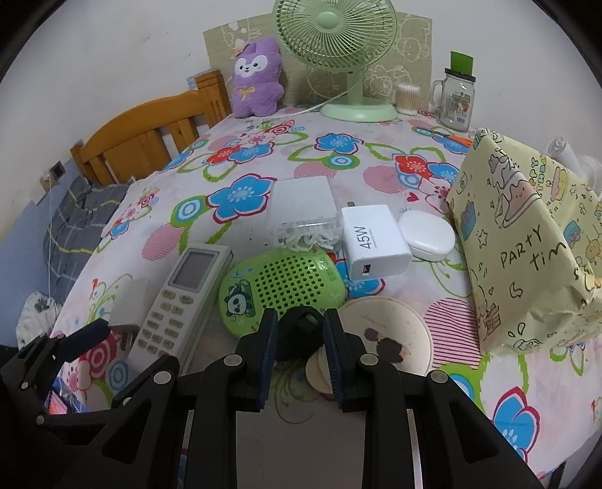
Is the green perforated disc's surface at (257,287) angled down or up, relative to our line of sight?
up
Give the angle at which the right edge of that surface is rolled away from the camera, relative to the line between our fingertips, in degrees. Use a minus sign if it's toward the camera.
-7
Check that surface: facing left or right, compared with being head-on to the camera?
left
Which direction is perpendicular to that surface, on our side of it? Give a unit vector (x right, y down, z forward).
(-0.11, -0.67, -0.74)
